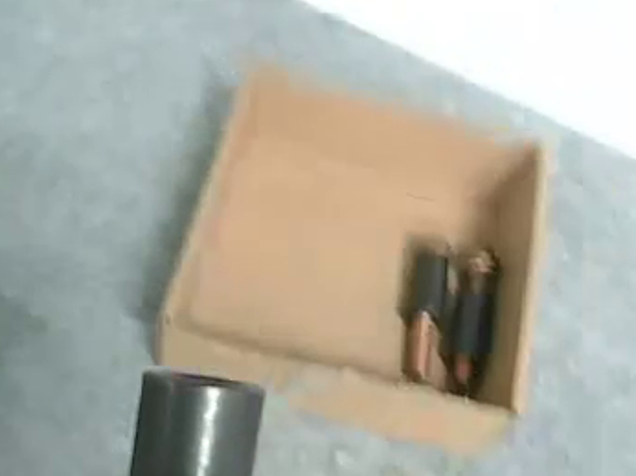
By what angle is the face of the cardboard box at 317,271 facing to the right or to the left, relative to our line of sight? Right by 12°.
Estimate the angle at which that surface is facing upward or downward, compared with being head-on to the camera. Up by 33°.
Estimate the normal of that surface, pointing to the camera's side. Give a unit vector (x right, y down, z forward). x=0.17, y=-0.57, z=-0.80
